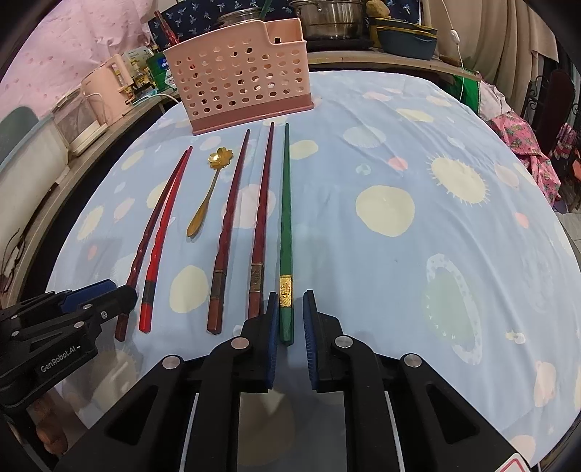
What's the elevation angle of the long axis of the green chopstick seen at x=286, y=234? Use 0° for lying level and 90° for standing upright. 1 degree.
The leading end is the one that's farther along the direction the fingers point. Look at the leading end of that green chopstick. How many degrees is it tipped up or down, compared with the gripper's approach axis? 40 degrees up.
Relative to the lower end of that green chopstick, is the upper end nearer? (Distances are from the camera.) No.
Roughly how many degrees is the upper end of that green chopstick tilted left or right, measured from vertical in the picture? 0 degrees.
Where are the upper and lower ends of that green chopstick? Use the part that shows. x=287, y=123 and x=286, y=346
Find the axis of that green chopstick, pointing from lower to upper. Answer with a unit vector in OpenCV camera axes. (-0.01, -0.80, 0.61)
